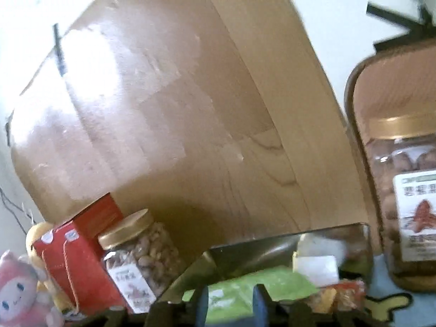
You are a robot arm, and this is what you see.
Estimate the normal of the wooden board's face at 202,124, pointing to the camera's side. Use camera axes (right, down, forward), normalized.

[-0.37, 0.33, -0.87]

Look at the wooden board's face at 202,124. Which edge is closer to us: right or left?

right

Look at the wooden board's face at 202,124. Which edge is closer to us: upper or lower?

upper

